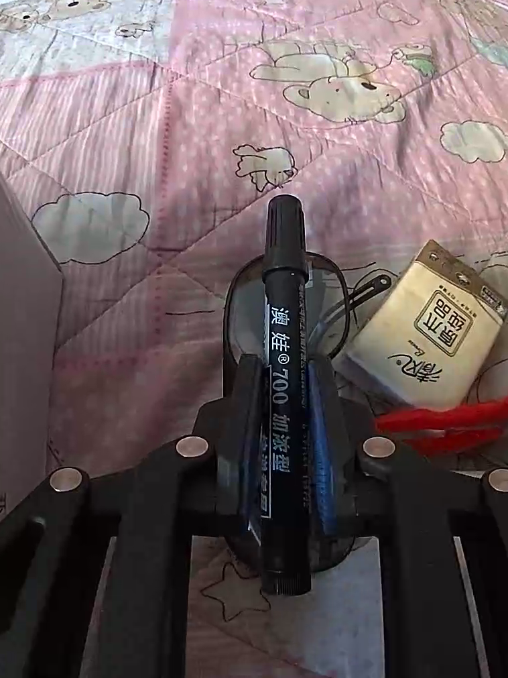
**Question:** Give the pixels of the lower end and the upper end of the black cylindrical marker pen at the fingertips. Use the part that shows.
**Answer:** (285, 595) and (286, 194)

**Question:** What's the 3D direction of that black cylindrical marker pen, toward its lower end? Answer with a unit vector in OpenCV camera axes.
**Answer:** x=-0.04, y=0.94, z=-0.34

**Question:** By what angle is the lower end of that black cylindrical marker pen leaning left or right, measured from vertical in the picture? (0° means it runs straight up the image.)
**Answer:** 0 degrees

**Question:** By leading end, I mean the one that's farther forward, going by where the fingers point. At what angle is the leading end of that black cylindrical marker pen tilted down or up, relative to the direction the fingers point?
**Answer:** up by 44 degrees

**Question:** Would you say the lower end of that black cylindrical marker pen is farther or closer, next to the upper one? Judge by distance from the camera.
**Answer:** closer

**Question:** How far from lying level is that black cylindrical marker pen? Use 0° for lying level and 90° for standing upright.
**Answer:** 1 degree

